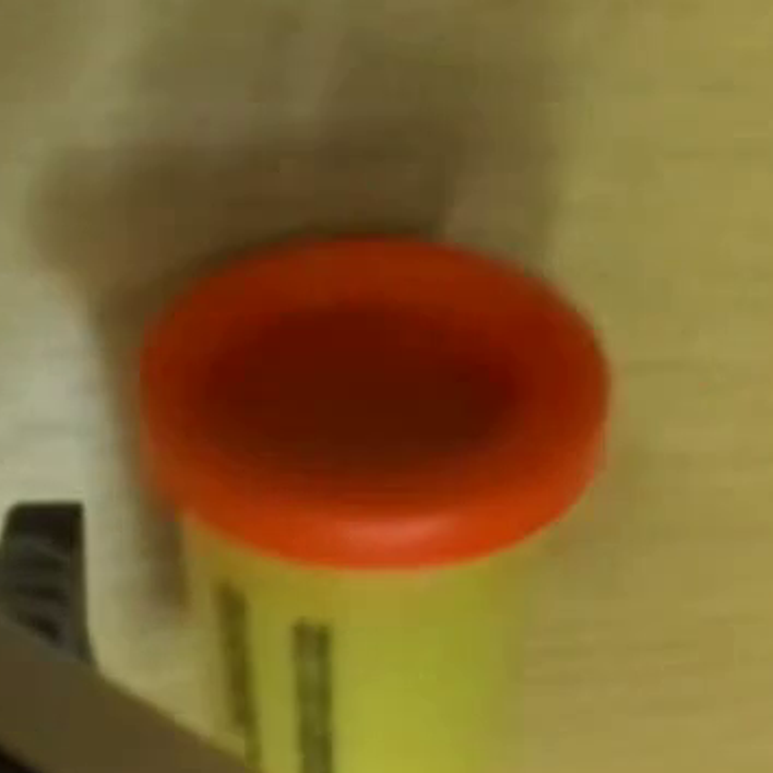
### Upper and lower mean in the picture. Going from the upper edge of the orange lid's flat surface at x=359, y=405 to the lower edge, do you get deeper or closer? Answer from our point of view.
Closer.

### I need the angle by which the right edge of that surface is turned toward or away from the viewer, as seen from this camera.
1° away.

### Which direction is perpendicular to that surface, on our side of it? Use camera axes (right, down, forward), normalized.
(0.02, -0.78, -0.63)

